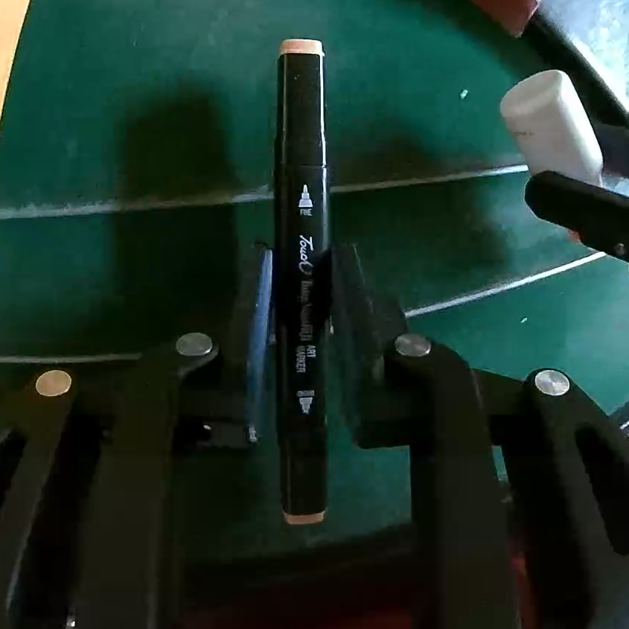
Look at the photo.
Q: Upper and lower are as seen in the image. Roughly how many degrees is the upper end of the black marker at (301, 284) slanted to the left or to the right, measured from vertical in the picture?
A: 0°
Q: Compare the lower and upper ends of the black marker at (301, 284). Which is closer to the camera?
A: the upper end
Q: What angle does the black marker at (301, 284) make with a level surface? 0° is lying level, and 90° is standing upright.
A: 1°
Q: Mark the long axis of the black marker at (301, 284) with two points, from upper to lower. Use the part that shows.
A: (299, 39) and (302, 524)
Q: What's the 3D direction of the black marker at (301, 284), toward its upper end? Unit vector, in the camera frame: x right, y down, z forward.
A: [-0.01, -0.98, -0.18]
